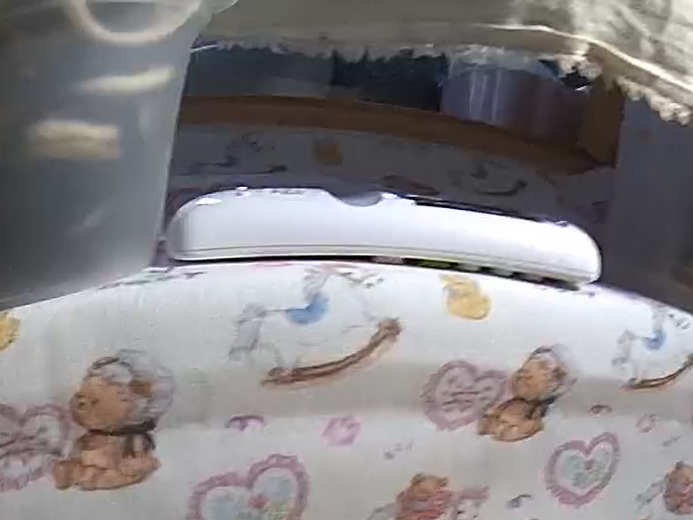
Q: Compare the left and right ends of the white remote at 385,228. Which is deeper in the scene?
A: The right end
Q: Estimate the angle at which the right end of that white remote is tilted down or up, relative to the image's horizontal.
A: 5 degrees down
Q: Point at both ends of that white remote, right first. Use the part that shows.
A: 601,266 and 166,225
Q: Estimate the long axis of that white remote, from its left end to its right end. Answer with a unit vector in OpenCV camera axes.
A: (0.98, 0.08, 0.18)
